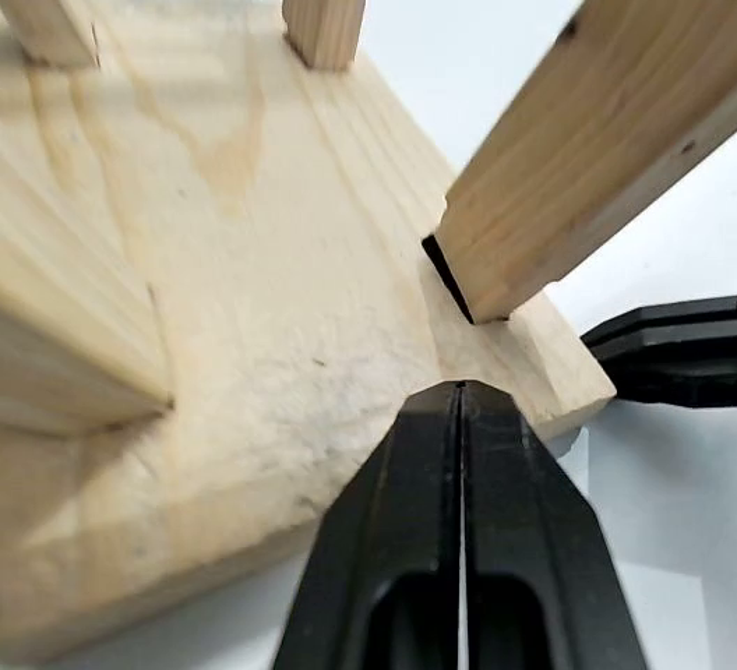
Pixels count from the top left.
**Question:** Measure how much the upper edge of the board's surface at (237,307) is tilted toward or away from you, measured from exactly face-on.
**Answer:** Away by 40 degrees.

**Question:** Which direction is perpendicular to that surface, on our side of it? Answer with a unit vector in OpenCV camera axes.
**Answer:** x=0.10, y=-0.60, z=-0.79

